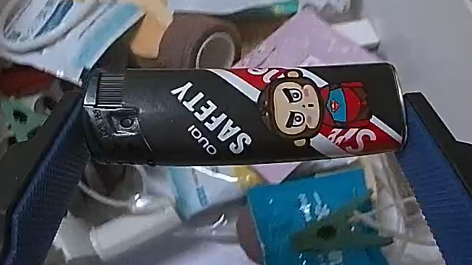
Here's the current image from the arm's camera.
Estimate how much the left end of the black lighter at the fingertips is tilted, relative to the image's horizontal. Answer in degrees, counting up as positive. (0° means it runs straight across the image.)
-3

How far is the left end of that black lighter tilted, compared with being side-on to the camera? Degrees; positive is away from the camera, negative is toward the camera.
0

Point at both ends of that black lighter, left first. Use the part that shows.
x=84, y=121 and x=404, y=102

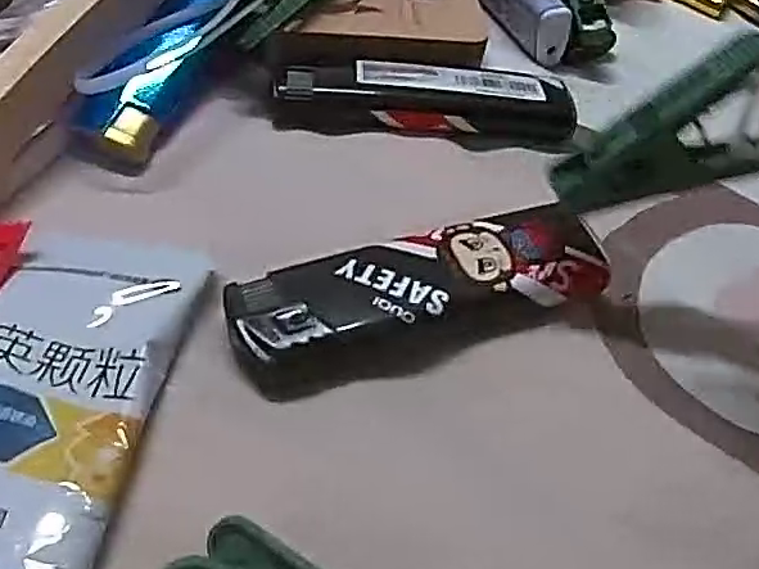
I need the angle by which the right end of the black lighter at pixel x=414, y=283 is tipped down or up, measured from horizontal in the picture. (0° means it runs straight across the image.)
14° up

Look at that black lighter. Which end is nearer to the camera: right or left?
The left end

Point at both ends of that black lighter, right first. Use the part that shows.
x=603, y=238 and x=226, y=333

